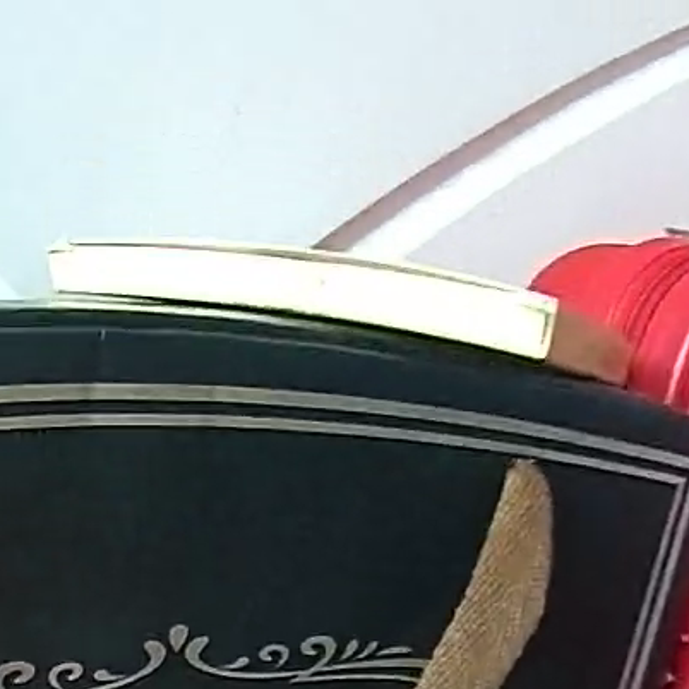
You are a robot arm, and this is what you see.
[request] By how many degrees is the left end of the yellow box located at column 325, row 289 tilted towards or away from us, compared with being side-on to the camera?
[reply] 25° away.
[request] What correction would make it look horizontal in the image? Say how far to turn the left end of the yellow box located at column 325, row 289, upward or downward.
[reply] Turn it 7° down.
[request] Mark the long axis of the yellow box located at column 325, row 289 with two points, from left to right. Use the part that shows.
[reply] column 47, row 275 and column 598, row 340
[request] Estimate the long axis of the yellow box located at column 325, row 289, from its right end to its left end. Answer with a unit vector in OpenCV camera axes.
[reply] (-0.91, -0.14, 0.38)
